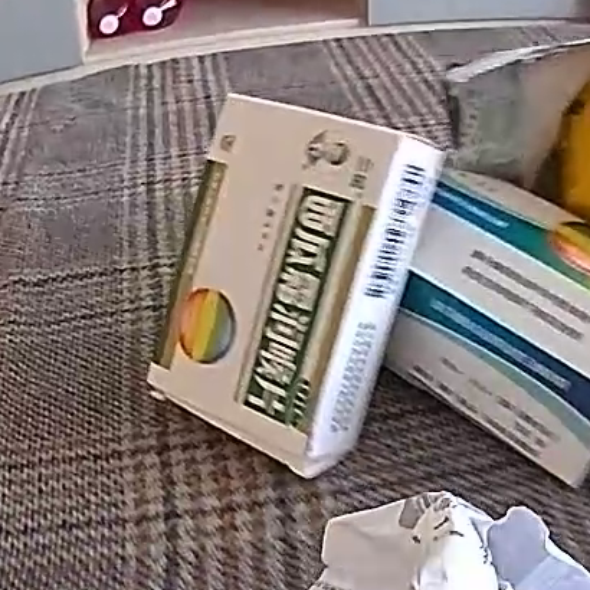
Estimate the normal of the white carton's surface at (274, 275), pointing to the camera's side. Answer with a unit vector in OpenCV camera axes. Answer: x=-0.57, y=-0.05, z=-0.82
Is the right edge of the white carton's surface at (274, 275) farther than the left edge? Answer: No
